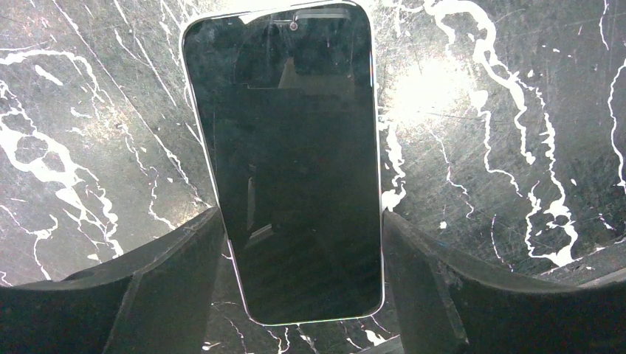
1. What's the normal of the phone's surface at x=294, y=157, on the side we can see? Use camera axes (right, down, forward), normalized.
(0.03, 0.33, -0.94)
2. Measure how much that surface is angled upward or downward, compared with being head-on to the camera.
Downward by 16°
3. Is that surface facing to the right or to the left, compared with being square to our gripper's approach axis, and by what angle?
To the right by 1°
